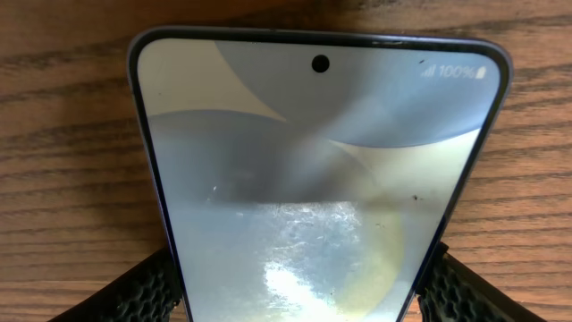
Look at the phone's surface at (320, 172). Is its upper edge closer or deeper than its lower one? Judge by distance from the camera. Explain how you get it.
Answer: Normal (right, down, forward): (-0.02, 0.50, -0.87)
Result: closer
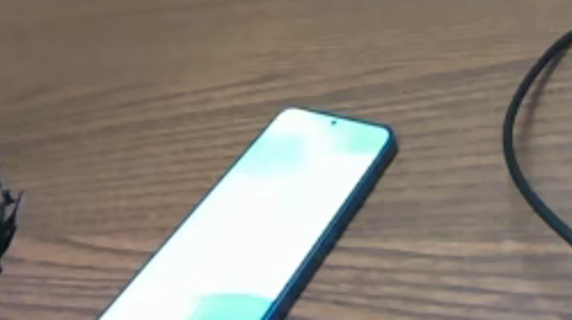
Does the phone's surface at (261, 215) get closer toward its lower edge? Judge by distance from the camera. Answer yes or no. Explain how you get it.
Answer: Normal (right, down, forward): (-0.34, -0.70, -0.63)
Result: yes
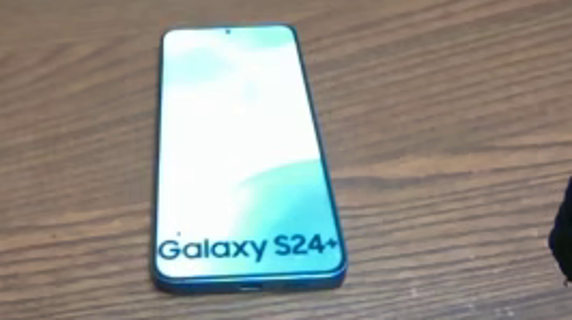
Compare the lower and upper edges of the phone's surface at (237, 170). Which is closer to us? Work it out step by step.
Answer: Normal (right, down, forward): (0.04, -0.67, -0.74)
Result: lower
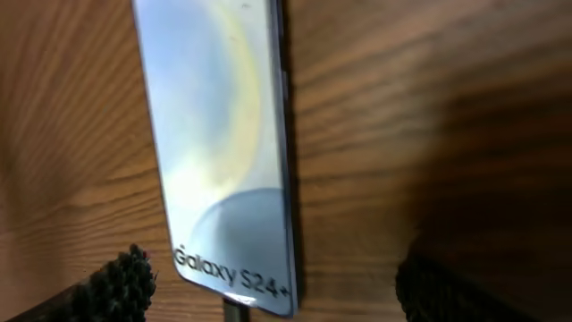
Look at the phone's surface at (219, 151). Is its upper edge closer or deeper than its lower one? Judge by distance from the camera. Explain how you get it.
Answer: Normal (right, down, forward): (-0.51, 0.21, -0.83)
Result: closer
